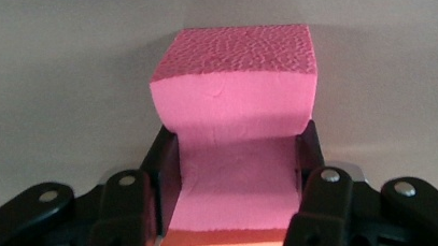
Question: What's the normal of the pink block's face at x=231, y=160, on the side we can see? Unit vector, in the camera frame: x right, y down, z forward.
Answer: x=-0.16, y=0.44, z=-0.88

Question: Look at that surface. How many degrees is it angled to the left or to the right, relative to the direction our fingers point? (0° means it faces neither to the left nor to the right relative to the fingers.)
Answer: 4 deg left

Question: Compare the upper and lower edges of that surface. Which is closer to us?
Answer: Upper

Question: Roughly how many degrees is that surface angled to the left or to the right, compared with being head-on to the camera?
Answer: 9 deg left

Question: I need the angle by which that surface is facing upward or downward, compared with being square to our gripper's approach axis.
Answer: 2 deg down

